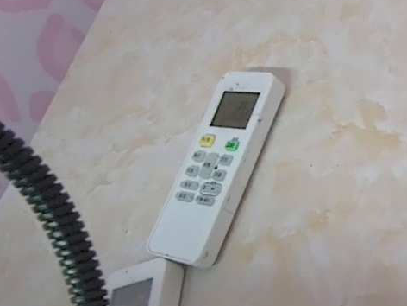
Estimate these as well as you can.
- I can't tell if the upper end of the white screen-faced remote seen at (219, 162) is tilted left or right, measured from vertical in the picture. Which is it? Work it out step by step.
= Ends: upper (261, 68); lower (175, 261)
Result: Right
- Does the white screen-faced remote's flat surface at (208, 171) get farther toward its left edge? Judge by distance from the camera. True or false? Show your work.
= Normal (right, down, forward): x=-0.70, y=-0.43, z=-0.57
Result: True
